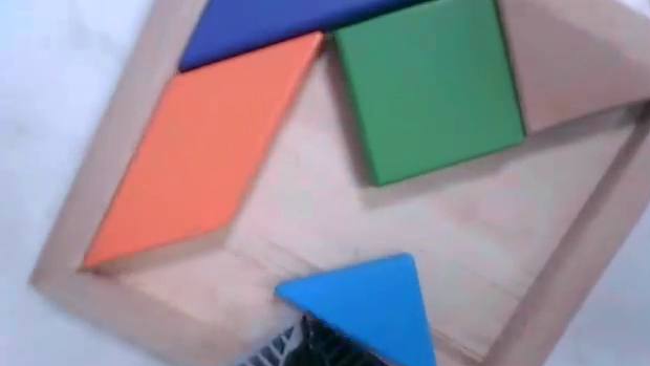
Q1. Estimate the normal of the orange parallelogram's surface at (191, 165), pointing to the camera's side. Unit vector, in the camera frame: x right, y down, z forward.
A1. x=-0.05, y=-0.03, z=-1.00

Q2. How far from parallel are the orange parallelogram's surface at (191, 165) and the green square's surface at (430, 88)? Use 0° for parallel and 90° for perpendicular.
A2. 3°.

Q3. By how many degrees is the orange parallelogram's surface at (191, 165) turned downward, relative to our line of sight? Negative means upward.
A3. -4

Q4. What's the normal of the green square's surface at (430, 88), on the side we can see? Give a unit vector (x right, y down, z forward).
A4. x=-0.01, y=-0.01, z=-1.00

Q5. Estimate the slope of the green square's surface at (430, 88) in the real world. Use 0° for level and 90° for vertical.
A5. 1°.

